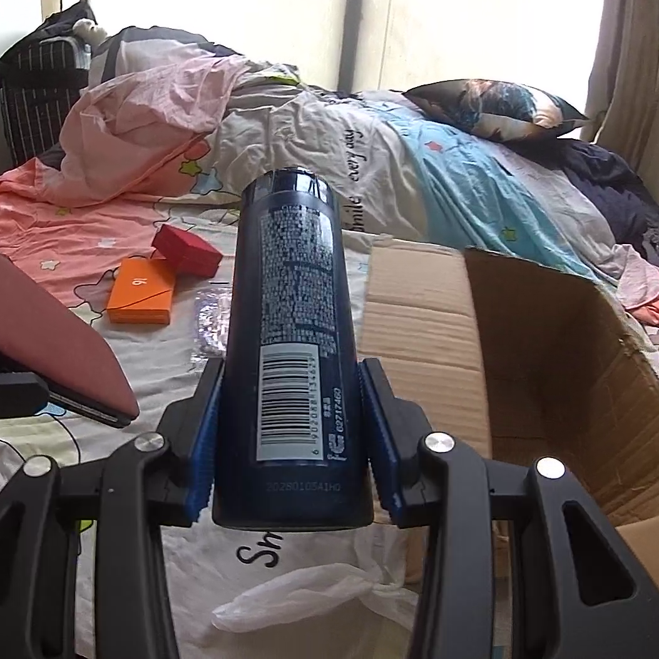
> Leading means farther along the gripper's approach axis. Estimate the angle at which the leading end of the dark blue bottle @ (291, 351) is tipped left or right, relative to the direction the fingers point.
left by 3°
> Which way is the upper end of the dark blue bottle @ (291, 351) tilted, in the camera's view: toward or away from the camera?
away from the camera
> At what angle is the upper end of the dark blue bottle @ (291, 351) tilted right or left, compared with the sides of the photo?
left by 2°
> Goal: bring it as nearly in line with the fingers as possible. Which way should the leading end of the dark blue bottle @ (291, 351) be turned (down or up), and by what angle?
turn it down by 35°
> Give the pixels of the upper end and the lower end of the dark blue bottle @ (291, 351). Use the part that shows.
(283, 168) and (299, 533)
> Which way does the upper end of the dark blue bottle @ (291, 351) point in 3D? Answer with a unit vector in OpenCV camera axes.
(-0.10, -0.85, 0.52)
